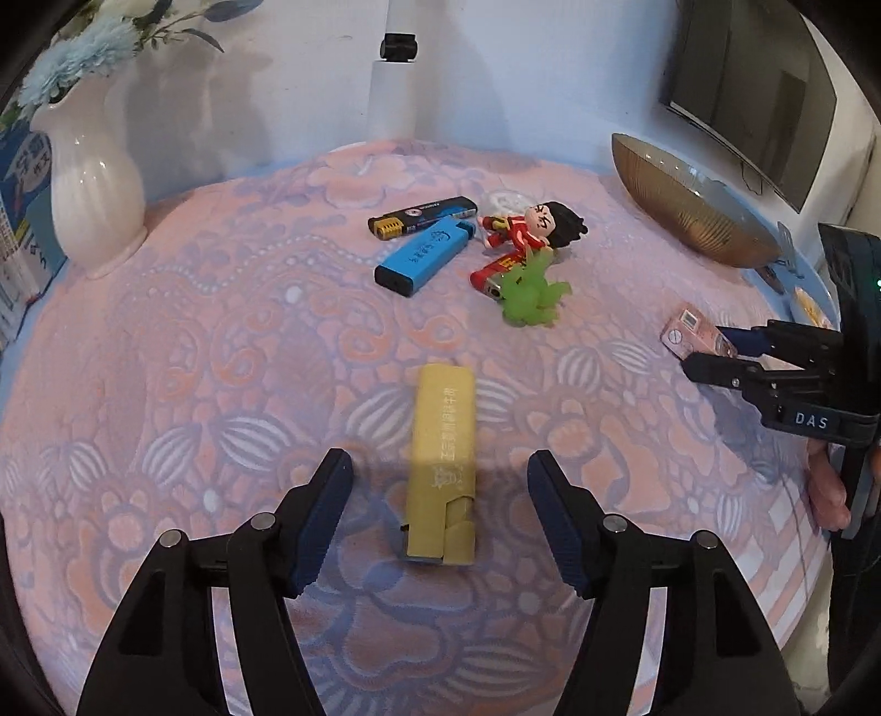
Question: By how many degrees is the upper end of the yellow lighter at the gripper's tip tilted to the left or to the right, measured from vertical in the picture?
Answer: Right by 4°

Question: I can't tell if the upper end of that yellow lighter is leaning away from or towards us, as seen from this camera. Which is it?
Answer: Away

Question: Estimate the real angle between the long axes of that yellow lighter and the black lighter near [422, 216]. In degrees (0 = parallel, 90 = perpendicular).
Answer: 46°

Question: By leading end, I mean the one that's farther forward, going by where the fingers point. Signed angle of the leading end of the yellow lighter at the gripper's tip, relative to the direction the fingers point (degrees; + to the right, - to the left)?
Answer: 6

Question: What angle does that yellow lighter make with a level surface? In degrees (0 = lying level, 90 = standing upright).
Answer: 1°

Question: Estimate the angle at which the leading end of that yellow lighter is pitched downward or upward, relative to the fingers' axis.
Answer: Up by 37°

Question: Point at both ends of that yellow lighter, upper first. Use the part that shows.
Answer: [450, 363] and [435, 565]

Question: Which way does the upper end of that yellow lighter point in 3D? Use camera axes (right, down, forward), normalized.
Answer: x=0.07, y=-0.77, z=0.64

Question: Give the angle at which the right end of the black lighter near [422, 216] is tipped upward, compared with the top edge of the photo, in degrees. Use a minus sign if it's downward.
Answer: 18

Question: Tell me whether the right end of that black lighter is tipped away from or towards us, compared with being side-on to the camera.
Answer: Away

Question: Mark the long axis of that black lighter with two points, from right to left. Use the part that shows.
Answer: [475, 200] and [370, 235]

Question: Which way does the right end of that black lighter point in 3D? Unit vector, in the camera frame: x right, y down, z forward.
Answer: x=0.77, y=-0.48, z=0.43

